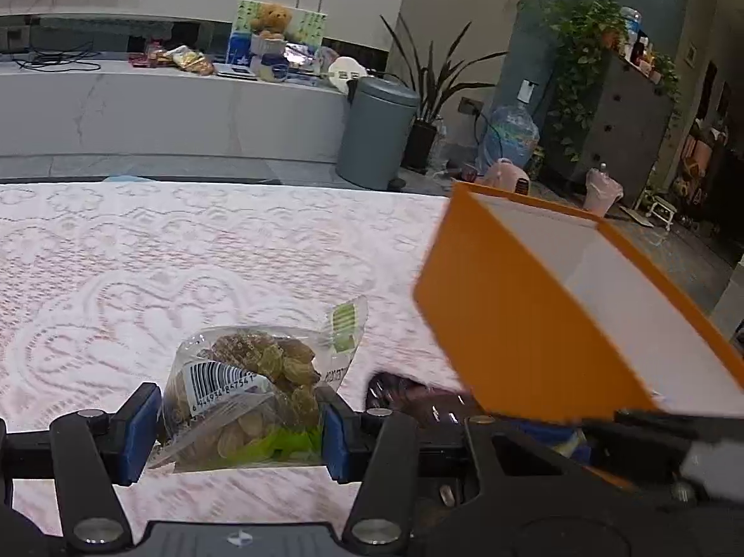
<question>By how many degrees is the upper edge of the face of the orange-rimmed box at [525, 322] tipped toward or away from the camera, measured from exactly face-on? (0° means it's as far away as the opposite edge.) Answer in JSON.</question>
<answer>{"direction": "away", "degrees": 2}</answer>
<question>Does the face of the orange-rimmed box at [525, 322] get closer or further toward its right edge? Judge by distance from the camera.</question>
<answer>closer</answer>
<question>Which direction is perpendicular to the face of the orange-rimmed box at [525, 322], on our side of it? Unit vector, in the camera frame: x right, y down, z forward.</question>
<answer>[-0.89, -0.07, -0.45]</answer>
